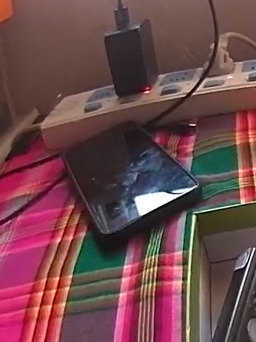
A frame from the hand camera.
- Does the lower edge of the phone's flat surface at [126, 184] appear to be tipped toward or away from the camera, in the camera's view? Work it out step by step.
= Normal (right, down, forward): (-0.29, -0.83, -0.47)
Result: Toward
